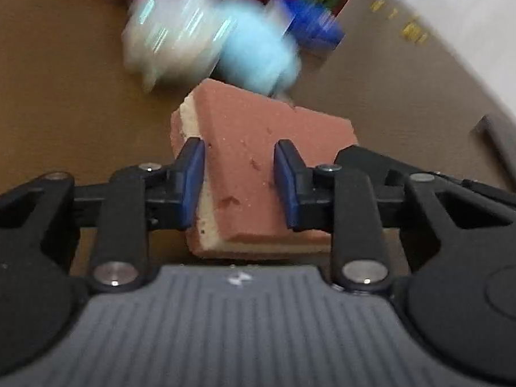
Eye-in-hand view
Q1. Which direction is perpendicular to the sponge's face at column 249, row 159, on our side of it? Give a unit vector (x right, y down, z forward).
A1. [0.56, -0.49, -0.67]

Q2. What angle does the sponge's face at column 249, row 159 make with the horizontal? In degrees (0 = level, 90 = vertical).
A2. 6°.

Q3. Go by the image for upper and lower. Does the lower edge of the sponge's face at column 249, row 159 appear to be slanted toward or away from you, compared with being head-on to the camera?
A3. Toward.

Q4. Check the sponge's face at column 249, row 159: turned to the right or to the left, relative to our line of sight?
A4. Right.

